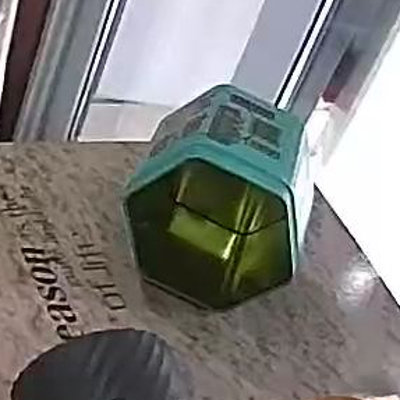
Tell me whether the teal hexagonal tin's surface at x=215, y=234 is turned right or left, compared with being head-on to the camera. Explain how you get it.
Normal (right, down, forward): (-0.23, 0.52, -0.82)
Result: left
